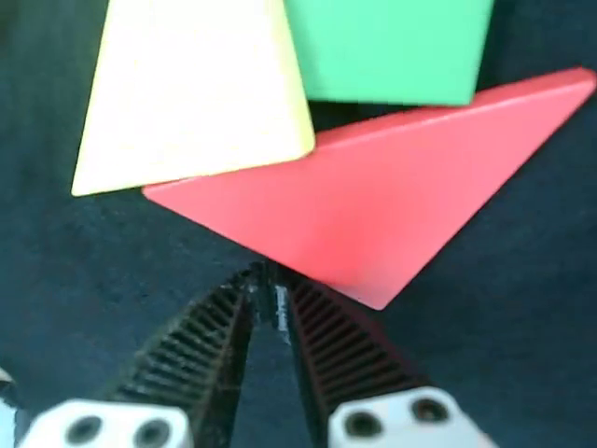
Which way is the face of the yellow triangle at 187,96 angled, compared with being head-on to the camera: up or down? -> down
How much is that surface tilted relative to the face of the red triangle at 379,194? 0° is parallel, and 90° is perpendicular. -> 10°
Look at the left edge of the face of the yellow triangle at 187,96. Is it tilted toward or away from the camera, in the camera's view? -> away
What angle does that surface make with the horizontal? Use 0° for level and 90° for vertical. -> 5°
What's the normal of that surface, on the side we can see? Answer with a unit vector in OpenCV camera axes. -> x=-0.22, y=0.46, z=-0.86
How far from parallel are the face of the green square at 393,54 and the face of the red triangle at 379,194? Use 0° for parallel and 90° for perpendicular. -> 4°
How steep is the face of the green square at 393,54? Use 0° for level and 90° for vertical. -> 0°
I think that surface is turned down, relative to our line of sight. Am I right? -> yes
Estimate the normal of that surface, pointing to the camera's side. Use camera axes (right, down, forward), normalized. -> x=-0.17, y=0.53, z=-0.83
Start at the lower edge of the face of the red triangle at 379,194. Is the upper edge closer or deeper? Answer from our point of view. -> closer
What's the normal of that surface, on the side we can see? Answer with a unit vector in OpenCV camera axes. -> x=-0.14, y=0.59, z=-0.80
